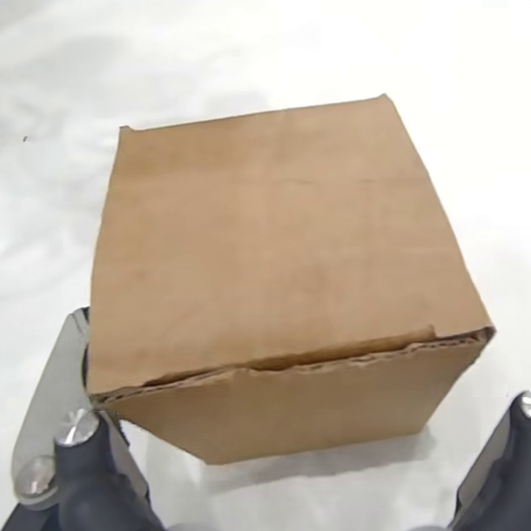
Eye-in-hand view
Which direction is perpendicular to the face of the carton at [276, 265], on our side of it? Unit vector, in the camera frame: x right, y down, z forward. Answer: (-0.13, -0.54, -0.83)
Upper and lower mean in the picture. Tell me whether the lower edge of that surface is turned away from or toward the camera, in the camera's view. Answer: Toward the camera
